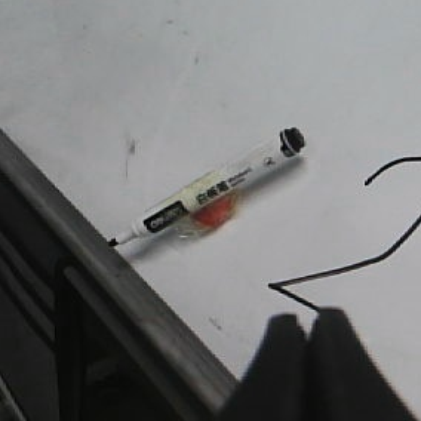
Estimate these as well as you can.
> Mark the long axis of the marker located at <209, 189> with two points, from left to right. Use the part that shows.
<109, 242> and <303, 138>
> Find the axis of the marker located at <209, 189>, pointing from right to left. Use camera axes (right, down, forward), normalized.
(-0.83, 0.45, 0.33)
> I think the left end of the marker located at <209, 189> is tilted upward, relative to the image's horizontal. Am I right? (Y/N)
N
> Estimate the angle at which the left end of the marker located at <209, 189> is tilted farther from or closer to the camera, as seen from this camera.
Farther by 19 deg.
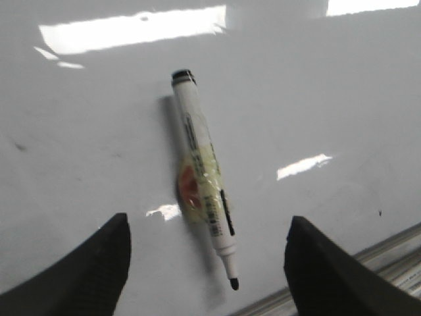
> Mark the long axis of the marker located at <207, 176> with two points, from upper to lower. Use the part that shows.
<180, 70> and <236, 290>
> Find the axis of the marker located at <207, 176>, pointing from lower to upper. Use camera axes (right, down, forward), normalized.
(-0.25, -0.96, 0.15)
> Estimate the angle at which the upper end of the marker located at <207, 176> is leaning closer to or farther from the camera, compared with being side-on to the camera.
Farther by 6 deg.
